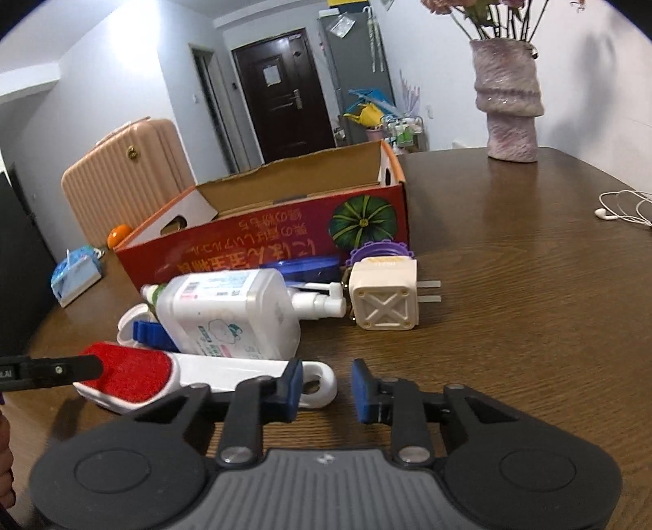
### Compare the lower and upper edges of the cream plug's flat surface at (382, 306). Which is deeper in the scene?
the lower edge

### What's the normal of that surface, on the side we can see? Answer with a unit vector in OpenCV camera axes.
x=-0.22, y=0.53, z=-0.82

